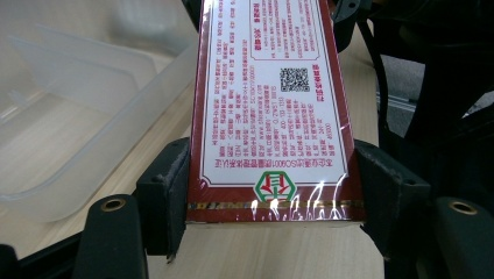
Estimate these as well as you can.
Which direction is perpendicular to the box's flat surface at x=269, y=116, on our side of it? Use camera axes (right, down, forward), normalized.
[0.01, -0.36, -0.93]
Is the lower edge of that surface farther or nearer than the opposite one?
nearer
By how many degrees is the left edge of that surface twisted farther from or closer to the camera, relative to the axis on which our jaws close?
closer by 1 degree
